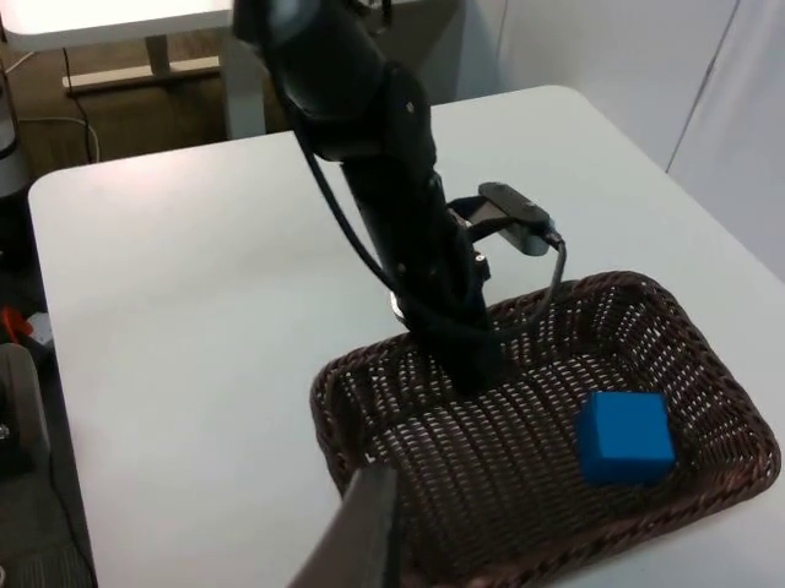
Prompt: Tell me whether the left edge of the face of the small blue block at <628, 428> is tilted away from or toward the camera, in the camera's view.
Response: Toward

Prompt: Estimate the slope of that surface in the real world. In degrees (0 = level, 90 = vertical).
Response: 2°

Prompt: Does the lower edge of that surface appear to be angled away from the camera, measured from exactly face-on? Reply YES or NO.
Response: NO

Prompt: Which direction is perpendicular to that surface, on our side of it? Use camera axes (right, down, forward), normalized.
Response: x=0.09, y=-0.67, z=-0.74

